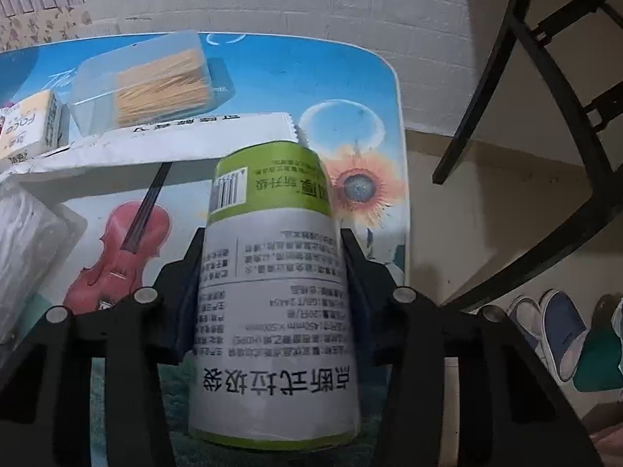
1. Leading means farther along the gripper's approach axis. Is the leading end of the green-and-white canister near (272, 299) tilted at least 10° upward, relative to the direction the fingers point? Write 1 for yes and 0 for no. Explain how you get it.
Ends: upper (261, 142); lower (285, 451)
Axis, lower to upper (right, down, forward): (-0.14, -0.89, 0.43)
Fingers: (-0.11, -0.49, 0.86)
Result: 1
